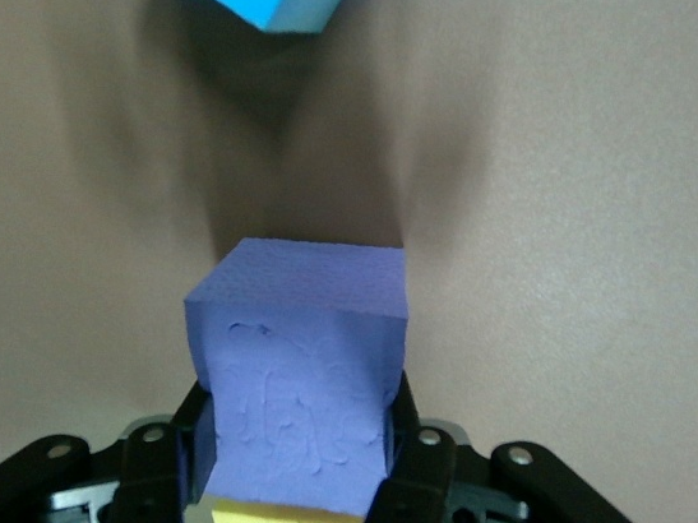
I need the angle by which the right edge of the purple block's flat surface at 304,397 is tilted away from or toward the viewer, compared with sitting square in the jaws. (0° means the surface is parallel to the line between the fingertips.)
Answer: toward by 6 degrees
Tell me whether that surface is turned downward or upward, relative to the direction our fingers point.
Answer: down
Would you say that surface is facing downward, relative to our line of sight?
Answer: yes
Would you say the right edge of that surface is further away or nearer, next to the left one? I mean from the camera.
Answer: nearer
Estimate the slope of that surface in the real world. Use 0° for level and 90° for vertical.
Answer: 8 degrees
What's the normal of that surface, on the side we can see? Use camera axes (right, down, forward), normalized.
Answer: x=-0.08, y=0.32, z=-0.94
